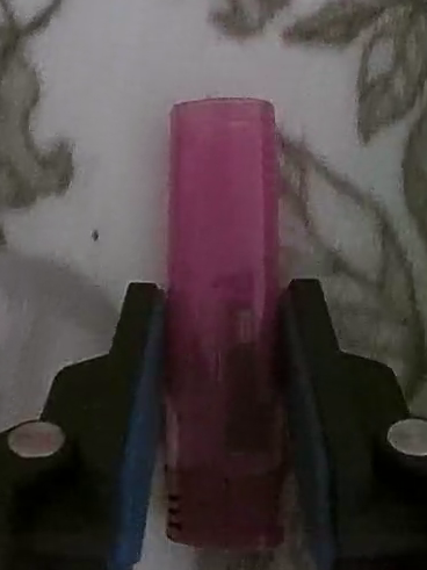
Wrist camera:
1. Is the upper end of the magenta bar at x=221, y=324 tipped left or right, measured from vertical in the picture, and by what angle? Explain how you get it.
Ends: upper x=222, y=99; lower x=220, y=548
Result: 0°
